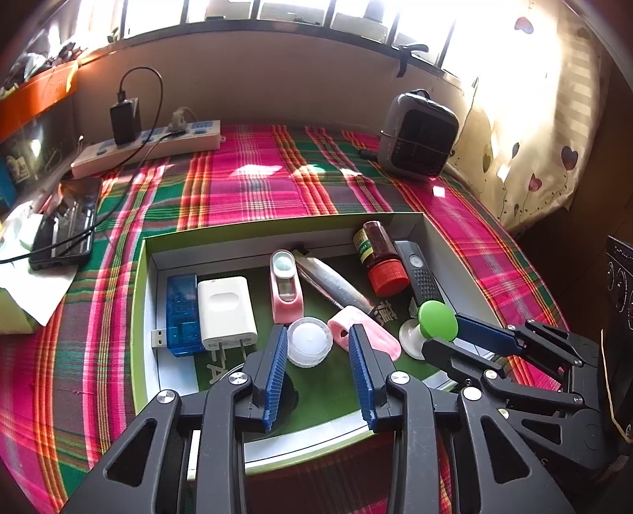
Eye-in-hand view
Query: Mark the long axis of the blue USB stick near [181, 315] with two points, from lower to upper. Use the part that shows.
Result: [187, 356] and [178, 273]
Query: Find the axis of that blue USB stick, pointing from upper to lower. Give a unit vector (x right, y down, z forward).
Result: (0.36, 0.75, -0.55)
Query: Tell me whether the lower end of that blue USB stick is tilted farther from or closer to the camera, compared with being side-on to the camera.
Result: closer to the camera
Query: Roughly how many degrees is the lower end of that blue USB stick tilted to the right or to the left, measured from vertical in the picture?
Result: to the right by 6 deg
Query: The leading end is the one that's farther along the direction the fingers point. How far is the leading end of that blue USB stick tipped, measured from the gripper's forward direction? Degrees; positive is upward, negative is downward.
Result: 41
